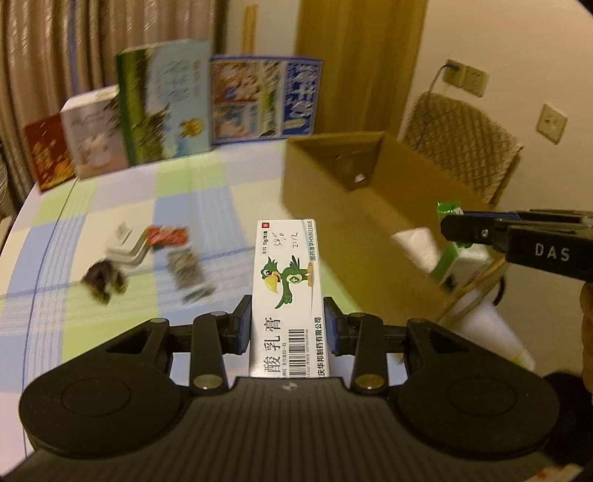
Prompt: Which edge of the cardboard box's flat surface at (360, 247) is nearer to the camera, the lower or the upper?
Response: Upper

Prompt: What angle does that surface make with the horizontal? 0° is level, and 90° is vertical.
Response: 88°

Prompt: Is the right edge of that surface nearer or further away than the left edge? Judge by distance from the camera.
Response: Nearer

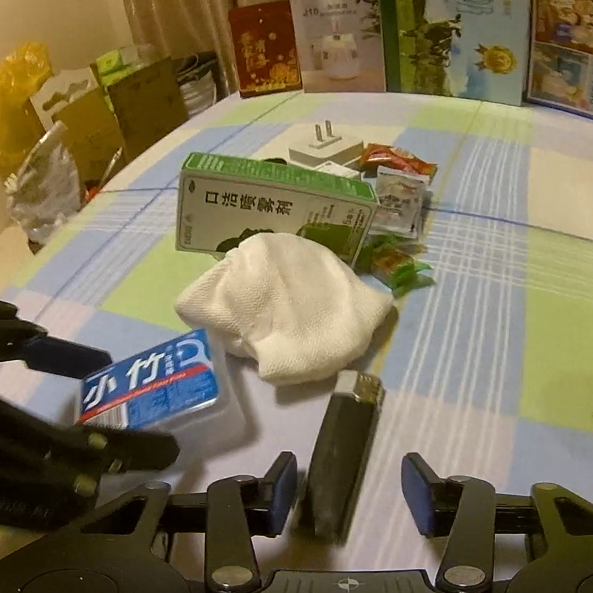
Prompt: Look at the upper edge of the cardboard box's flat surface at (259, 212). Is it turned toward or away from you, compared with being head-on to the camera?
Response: Toward

